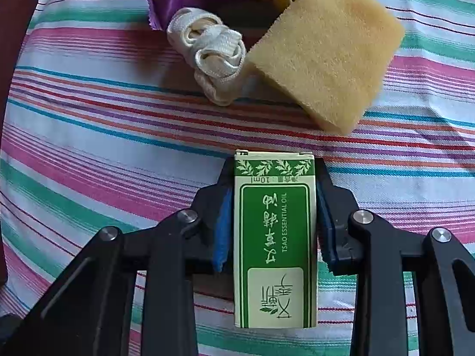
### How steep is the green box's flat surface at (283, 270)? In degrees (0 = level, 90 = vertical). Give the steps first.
Normal (right, down, forward): (-0.14, -0.15, -0.98)
Up: (-0.15, -0.07, -0.99)
Result: 5 degrees

